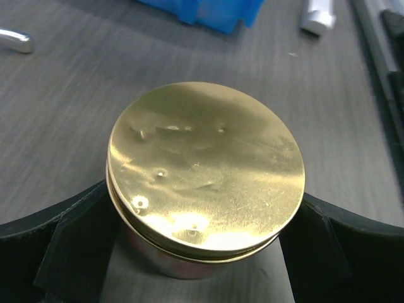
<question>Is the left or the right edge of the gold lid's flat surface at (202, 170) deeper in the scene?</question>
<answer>the right edge</answer>
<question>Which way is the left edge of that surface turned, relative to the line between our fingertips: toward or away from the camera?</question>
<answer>toward the camera</answer>
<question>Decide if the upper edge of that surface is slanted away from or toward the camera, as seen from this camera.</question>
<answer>away from the camera</answer>
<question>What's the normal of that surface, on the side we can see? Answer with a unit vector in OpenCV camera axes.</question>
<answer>(0.15, -0.54, -0.83)</answer>
